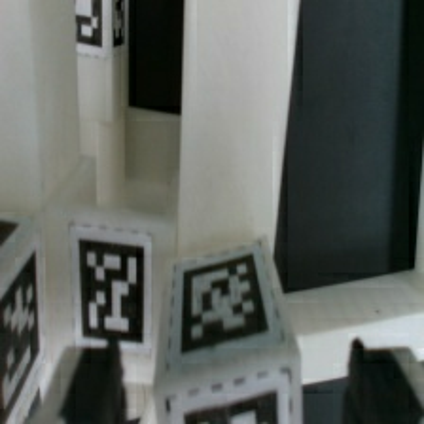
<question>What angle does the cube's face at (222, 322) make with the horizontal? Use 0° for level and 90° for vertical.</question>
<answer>85°</answer>
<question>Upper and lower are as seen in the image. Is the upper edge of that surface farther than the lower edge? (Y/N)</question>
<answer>Y</answer>
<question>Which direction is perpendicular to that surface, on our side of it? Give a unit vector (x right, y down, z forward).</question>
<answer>(-0.14, -0.90, -0.41)</answer>
